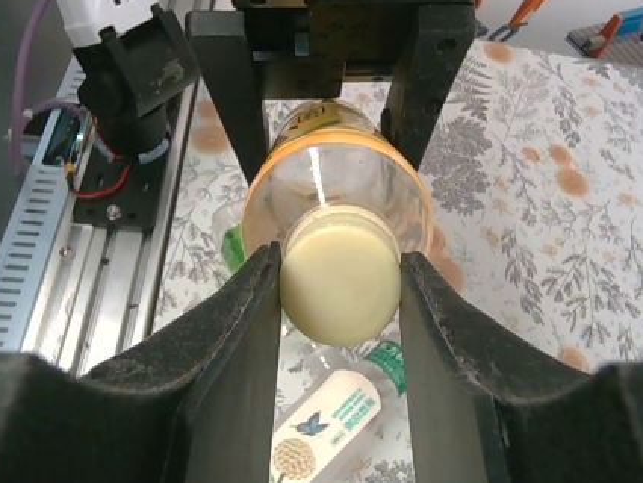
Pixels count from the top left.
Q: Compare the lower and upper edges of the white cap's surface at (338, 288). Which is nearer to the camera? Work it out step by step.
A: Normal (right, down, forward): [-0.04, 0.28, -0.96]
Result: upper
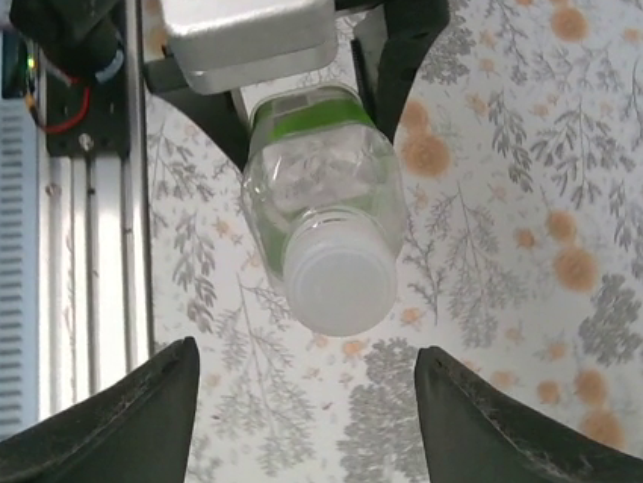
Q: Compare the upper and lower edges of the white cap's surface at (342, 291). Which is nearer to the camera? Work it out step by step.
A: Normal (right, down, forward): [0.10, 0.35, -0.93]
Result: upper
